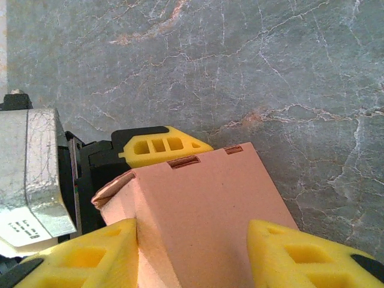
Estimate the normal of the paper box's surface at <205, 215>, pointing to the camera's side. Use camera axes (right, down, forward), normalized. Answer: x=0.57, y=-0.51, z=-0.65
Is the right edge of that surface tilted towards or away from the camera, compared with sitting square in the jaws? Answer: Away
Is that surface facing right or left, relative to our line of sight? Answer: Right
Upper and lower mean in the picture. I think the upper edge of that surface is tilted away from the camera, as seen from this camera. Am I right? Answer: Yes
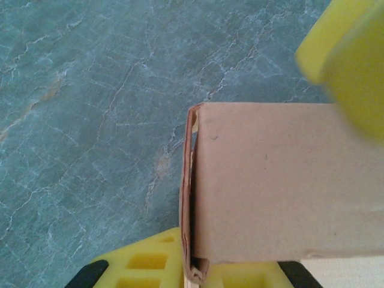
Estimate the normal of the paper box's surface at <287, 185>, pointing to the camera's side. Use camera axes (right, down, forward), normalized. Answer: x=0.10, y=-0.32, z=-0.94
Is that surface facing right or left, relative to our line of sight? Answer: Right
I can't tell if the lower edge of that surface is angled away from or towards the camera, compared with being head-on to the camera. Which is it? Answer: Towards
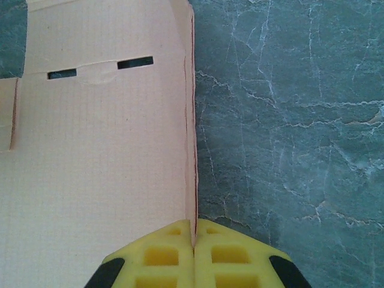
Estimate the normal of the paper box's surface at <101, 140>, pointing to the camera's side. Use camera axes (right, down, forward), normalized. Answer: x=-0.13, y=-0.12, z=-0.98
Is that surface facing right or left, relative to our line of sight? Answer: Left
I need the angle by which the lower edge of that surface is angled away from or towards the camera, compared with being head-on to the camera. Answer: Towards by 9 deg
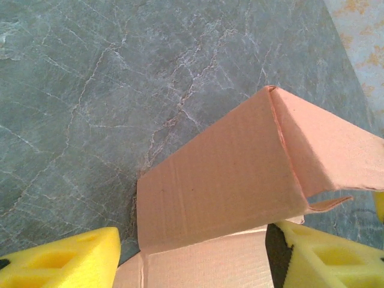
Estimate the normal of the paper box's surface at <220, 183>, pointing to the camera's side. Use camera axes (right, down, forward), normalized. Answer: x=-0.79, y=-0.15, z=-0.59
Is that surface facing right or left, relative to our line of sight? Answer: Left
